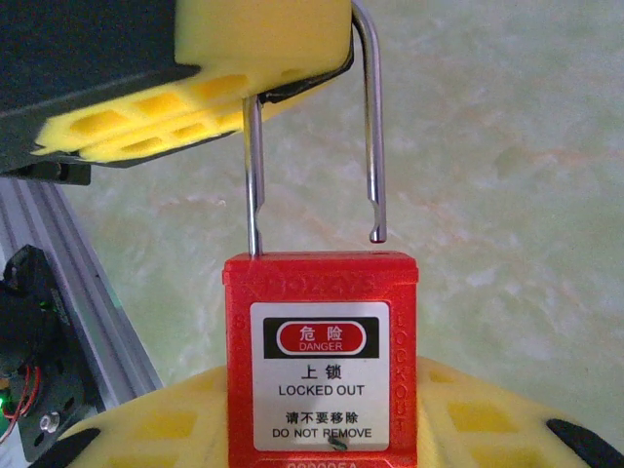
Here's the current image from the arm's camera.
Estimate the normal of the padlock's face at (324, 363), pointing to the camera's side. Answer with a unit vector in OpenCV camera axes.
x=-0.04, y=-0.04, z=-1.00

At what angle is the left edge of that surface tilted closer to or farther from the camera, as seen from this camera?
Farther from the camera by 1 degree

